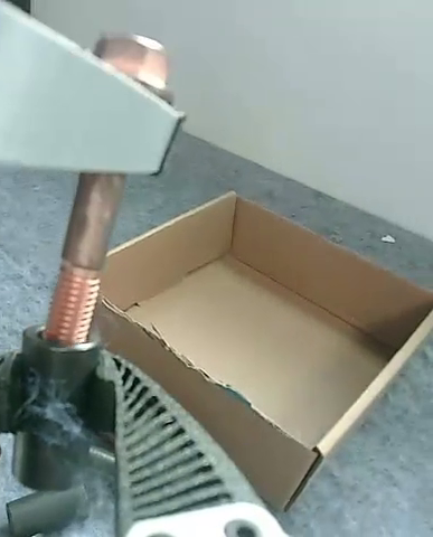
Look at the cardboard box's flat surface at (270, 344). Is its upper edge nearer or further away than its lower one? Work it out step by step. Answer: Normal (right, down, forward): x=0.21, y=-0.77, z=-0.60
Result: further away
